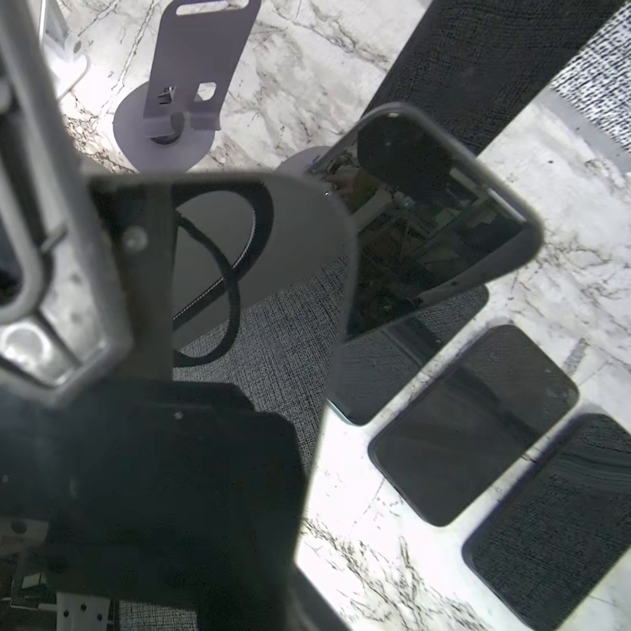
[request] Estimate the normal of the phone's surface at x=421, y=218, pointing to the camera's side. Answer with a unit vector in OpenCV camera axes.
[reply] (-0.25, 0.55, -0.80)
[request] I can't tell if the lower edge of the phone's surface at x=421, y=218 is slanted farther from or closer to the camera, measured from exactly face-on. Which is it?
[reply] Farther from the camera.
